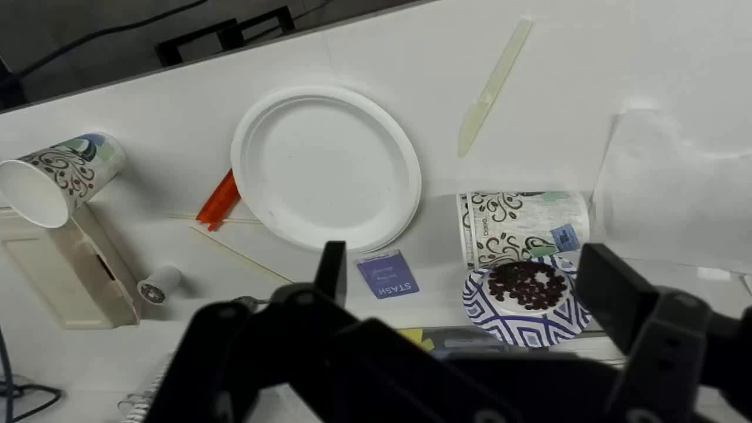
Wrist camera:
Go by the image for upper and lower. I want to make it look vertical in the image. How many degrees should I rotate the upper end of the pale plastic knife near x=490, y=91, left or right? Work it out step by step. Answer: Ends: upper x=529, y=19; lower x=456, y=156
Result: turn it 28° left
